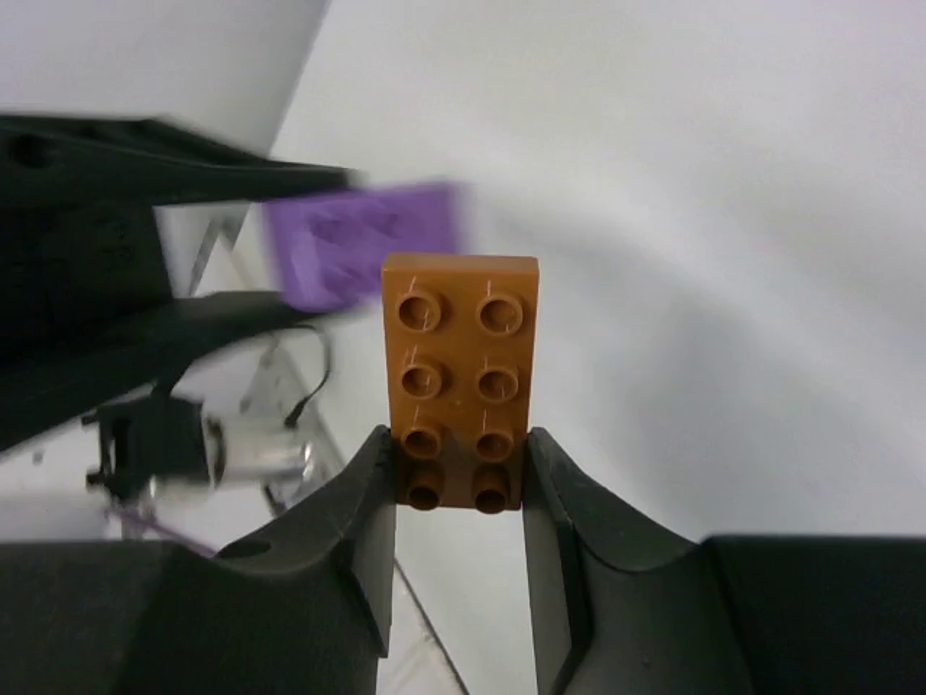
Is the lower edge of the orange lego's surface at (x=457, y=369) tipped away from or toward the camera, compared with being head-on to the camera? away
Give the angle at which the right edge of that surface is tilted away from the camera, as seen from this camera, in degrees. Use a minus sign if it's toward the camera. -3
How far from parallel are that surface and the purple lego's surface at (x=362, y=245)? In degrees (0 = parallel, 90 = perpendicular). 17 deg
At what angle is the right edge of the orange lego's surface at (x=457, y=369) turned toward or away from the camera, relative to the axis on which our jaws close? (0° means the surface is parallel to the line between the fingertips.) toward by 3 deg
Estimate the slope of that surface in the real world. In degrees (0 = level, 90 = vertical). 51 deg
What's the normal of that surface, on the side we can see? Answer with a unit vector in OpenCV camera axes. [-0.04, 0.47, -0.88]
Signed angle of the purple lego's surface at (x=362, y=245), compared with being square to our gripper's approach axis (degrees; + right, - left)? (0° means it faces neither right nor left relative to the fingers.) 9
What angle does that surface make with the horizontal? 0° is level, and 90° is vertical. 54 deg
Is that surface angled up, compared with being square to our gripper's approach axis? yes
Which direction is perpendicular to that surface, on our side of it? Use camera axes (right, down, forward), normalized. [0.13, 0.25, -0.96]
